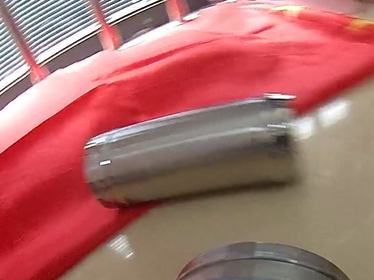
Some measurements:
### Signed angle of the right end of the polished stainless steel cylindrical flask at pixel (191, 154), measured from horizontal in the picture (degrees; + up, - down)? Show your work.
Ends: right (300, 140); left (84, 177)
Result: 10

